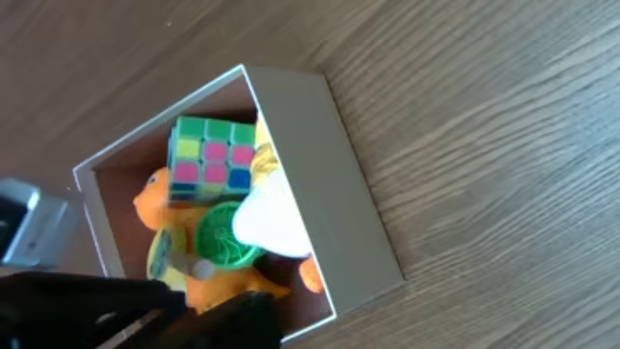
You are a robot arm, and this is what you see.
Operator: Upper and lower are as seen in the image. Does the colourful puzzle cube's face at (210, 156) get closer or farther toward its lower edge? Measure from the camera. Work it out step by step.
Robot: Normal (right, down, forward): [0.17, -0.30, -0.94]
Result: Closer
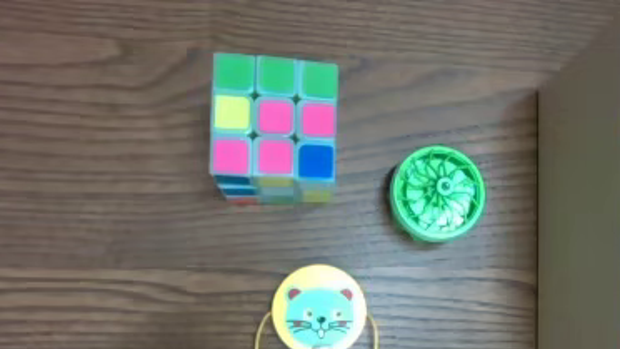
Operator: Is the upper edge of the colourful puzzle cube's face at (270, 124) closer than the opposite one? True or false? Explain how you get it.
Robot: Normal (right, down, forward): [0.01, -0.25, -0.97]
Result: False
